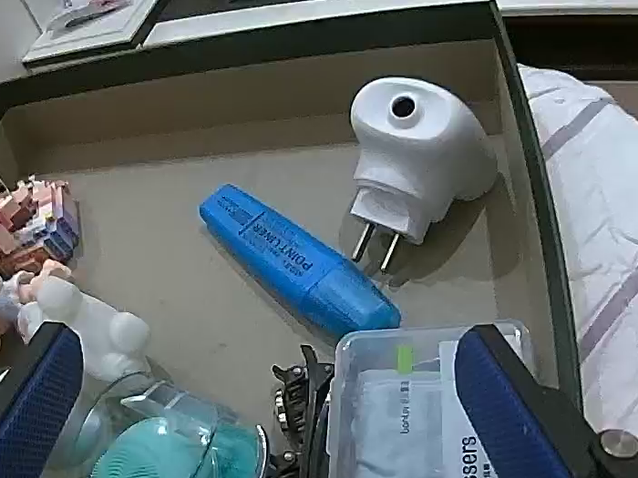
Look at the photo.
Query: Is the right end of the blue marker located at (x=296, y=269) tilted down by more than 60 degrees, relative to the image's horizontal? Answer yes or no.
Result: No
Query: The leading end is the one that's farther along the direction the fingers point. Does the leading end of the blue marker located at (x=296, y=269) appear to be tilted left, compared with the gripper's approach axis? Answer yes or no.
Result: Yes
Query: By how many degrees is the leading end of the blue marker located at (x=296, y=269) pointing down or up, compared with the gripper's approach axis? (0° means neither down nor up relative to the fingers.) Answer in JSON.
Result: {"direction": "up", "degrees": 16}
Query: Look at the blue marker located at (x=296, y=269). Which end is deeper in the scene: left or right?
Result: Left
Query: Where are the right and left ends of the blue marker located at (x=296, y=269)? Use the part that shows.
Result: (x=386, y=342) and (x=207, y=195)
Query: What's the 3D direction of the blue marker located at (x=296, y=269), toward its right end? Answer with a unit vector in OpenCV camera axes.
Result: (0.65, 0.48, -0.60)
